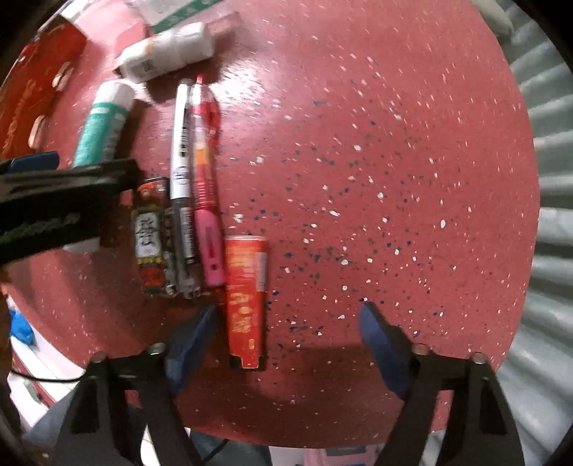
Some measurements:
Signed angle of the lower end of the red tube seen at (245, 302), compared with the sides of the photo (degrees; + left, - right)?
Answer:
0
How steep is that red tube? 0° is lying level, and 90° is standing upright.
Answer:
1 degree
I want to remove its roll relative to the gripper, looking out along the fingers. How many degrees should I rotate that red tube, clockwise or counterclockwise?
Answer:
turn it 3 degrees counterclockwise
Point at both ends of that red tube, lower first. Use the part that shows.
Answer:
(247, 369) and (246, 235)
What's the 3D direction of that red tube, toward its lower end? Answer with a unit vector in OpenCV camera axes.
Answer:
[-0.05, 1.00, 0.05]
